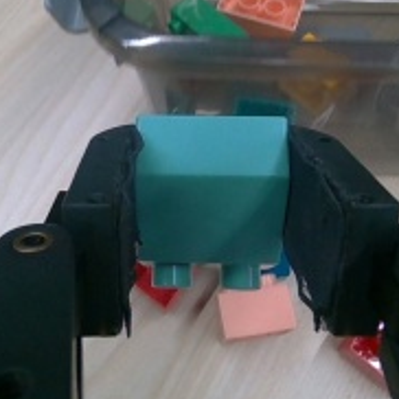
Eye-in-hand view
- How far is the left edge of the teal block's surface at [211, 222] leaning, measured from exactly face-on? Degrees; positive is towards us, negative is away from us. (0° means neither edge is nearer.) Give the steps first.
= Normal (right, down, forward): x=0.01, y=0.41, z=-0.91
Result: 2
